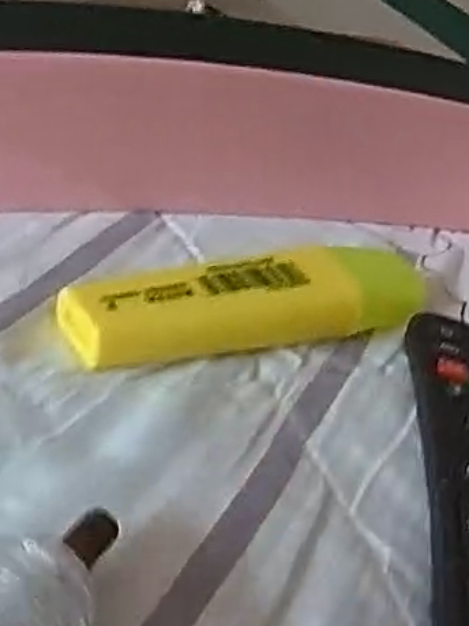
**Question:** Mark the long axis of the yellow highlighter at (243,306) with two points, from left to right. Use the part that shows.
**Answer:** (56,338) and (428,279)

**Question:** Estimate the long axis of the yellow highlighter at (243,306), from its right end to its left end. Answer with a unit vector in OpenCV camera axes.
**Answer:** x=-0.83, y=0.14, z=-0.54

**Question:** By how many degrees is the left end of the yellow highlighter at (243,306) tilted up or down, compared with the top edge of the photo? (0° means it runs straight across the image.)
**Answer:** down by 9 deg

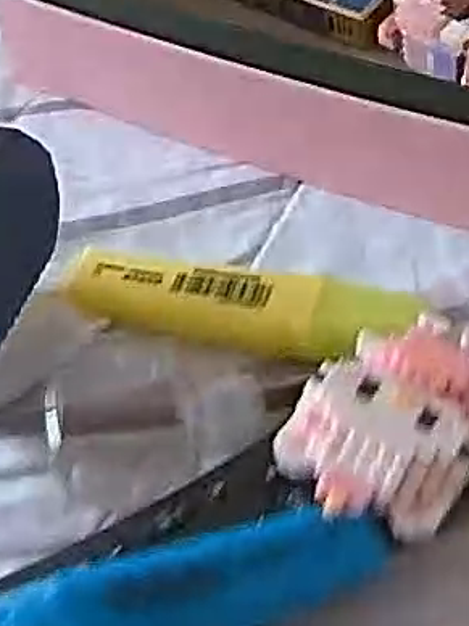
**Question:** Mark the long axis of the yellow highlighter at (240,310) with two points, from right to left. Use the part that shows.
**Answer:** (428,328) and (54,281)

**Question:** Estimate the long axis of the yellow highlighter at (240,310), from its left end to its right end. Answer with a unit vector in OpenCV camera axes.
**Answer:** x=0.95, y=0.10, z=-0.31

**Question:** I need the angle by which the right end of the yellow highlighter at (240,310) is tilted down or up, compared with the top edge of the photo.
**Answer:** down by 7 deg

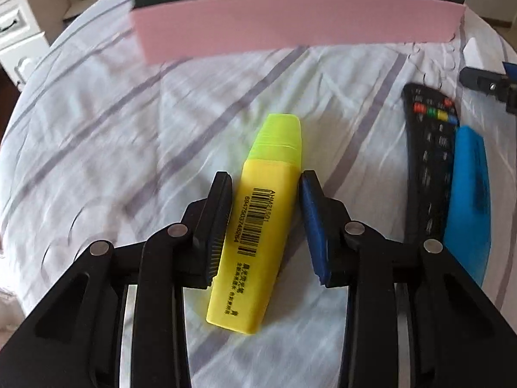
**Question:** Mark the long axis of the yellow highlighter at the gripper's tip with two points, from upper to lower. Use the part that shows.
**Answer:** (283,112) and (231,330)

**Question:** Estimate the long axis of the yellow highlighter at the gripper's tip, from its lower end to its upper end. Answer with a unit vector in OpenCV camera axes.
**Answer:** x=0.22, y=-0.93, z=0.29

